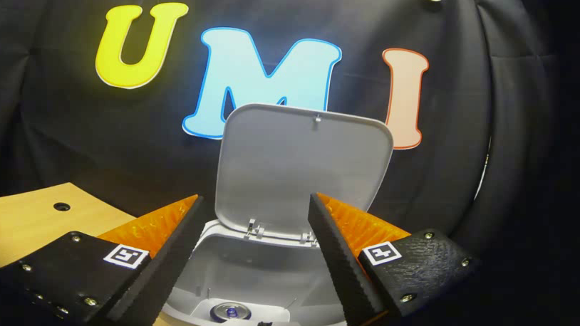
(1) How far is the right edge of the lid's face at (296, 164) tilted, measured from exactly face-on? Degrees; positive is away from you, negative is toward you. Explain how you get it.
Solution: Normal (right, down, forward): [0.01, 0.45, -0.89]
Result: 3
